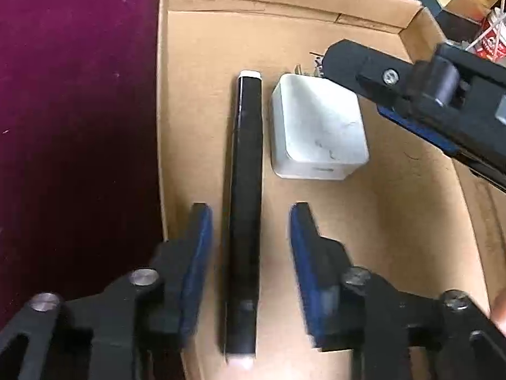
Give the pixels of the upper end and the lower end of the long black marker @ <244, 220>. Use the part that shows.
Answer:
<250, 71> and <238, 366>
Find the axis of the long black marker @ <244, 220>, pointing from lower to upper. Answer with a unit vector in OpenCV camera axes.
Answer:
(0.03, -0.95, 0.31)
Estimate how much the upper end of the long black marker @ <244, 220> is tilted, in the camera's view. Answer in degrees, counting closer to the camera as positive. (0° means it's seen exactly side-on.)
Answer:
-16
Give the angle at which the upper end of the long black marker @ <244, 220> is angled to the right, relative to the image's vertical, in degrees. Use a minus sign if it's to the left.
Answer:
2
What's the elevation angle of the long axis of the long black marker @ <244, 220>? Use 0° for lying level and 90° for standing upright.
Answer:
0 deg
